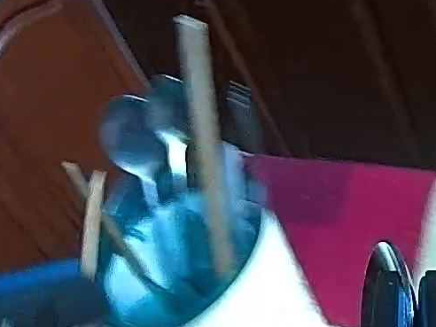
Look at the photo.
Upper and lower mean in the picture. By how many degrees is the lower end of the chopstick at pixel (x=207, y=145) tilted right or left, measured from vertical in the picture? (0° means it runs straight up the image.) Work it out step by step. Ends: lower (x=228, y=275); upper (x=192, y=14)
Result: Right by 8 deg.
